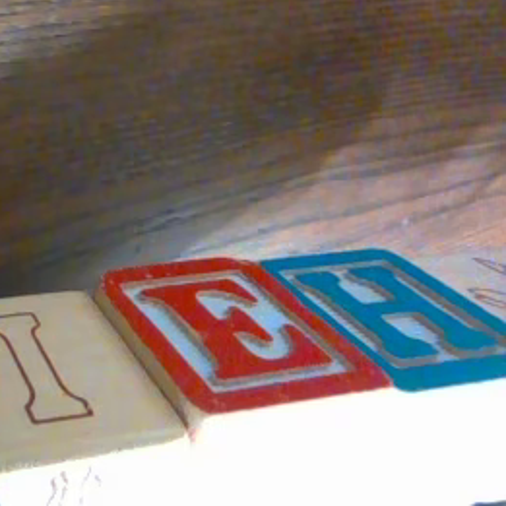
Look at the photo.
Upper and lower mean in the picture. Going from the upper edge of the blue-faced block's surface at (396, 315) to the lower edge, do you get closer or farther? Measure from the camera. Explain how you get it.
Normal (right, down, forward): [0.30, -0.85, -0.43]
Result: Closer.
